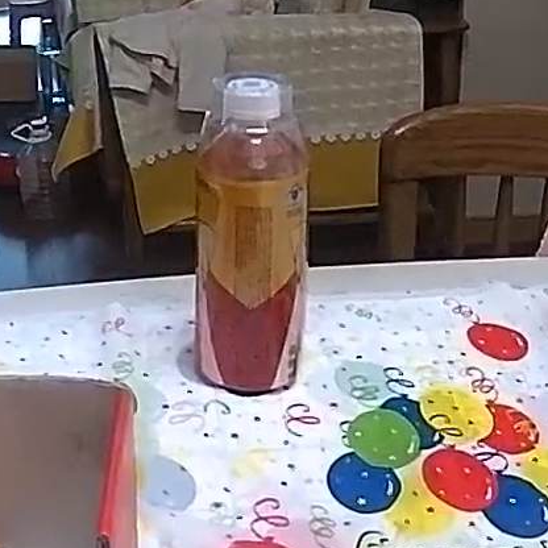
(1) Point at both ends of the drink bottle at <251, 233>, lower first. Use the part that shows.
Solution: <245, 394> and <253, 73>
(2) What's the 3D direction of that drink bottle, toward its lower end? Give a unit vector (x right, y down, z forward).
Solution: x=-0.05, y=0.93, z=0.36
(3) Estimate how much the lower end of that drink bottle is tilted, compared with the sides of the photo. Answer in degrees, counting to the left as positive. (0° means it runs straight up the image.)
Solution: 1
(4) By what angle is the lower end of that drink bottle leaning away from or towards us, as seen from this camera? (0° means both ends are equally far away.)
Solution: 20 degrees away
